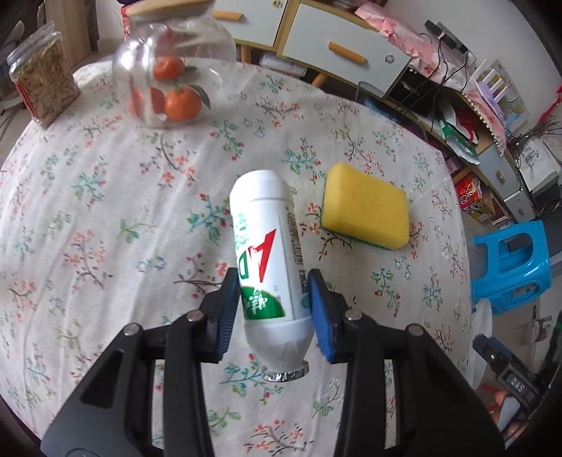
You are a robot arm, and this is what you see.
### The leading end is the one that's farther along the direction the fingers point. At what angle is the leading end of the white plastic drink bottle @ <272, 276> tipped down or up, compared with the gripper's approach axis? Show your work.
Ends: upper <258, 170>; lower <287, 380>
Axis, lower to upper (right, down, forward): x=-0.14, y=-0.94, z=0.31
Fingers: x=-0.05, y=-0.30, z=0.95
Result: 54 degrees up

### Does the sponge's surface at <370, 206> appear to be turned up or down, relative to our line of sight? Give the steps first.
Normal (right, down, forward): x=0.24, y=-0.28, z=-0.93
Result: up

